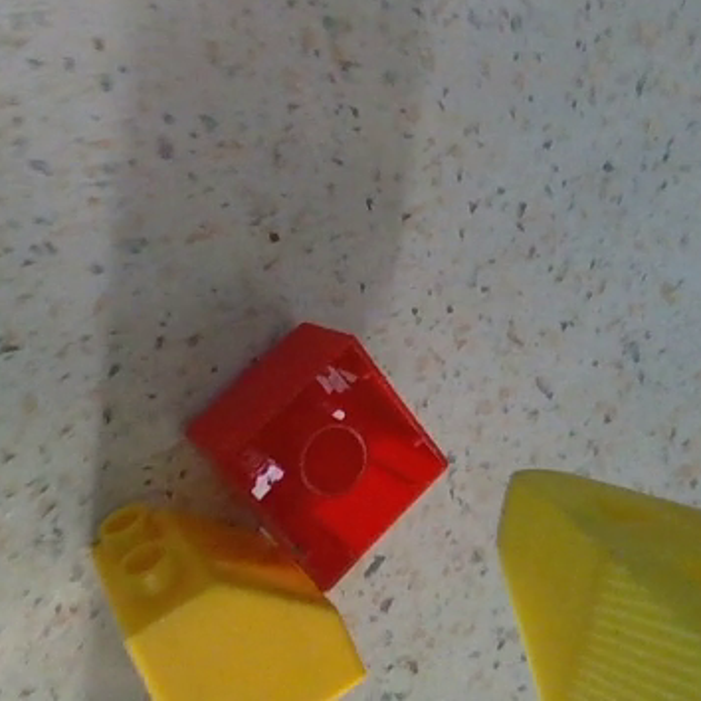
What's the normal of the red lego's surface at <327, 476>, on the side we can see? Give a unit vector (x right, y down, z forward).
x=0.46, y=0.07, z=-0.88
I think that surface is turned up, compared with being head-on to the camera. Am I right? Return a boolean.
False
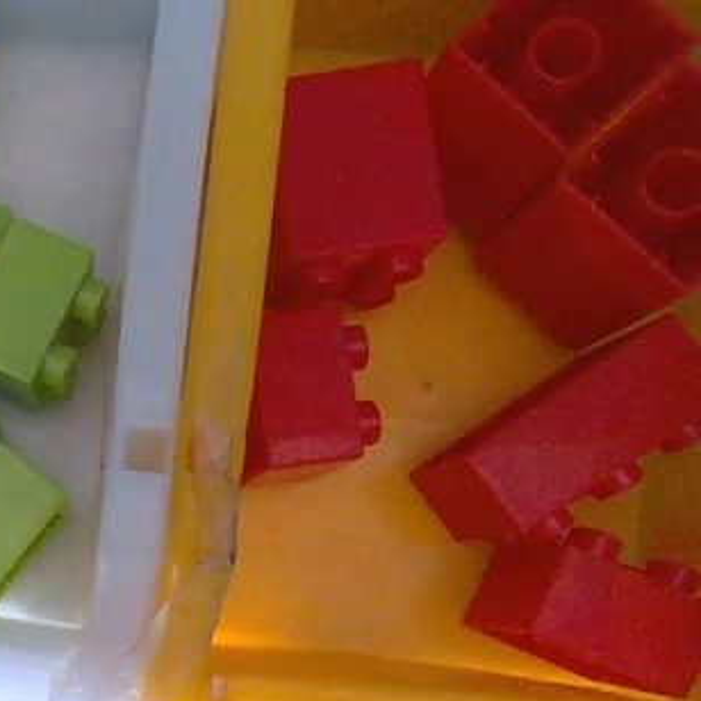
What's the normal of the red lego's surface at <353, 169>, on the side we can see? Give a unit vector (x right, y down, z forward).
x=0.29, y=-0.24, z=-0.93
